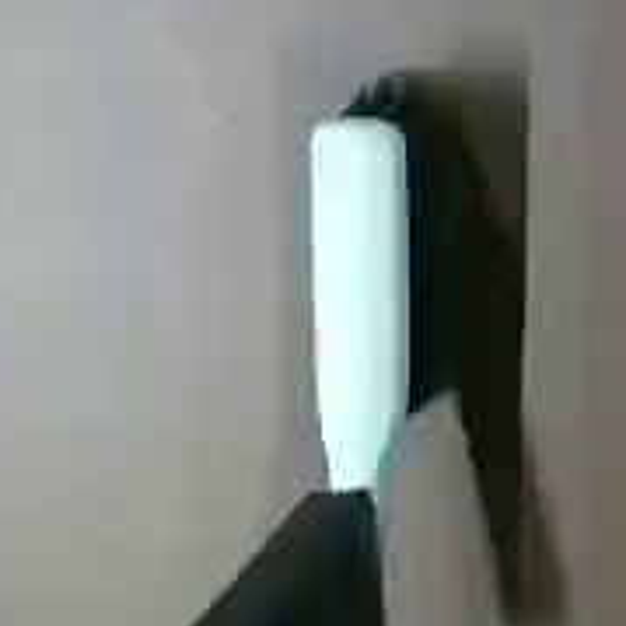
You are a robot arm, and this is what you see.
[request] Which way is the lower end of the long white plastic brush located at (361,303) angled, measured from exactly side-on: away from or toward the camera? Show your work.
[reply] Ends: lower (366,495); upper (358,119)
Axis, upper to lower (right, down, forward): (0.06, 0.95, 0.31)
Result: Away from the camera
